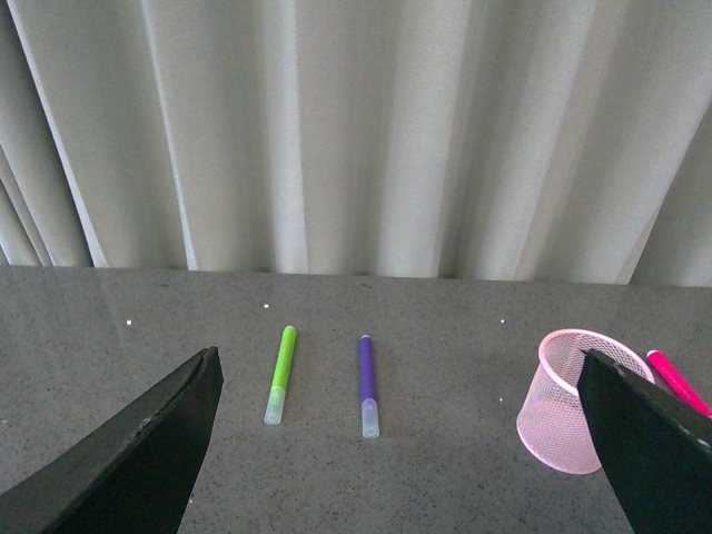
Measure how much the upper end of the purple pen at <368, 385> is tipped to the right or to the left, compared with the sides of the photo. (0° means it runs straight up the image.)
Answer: to the left by 3 deg
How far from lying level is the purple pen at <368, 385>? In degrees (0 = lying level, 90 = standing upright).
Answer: 0 deg
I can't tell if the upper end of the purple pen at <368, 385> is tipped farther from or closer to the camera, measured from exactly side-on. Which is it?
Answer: farther from the camera
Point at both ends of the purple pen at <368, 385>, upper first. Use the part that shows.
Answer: <365, 335> and <371, 437>
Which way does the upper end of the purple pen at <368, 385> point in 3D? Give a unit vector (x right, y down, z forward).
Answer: x=-0.02, y=-0.52, z=0.86
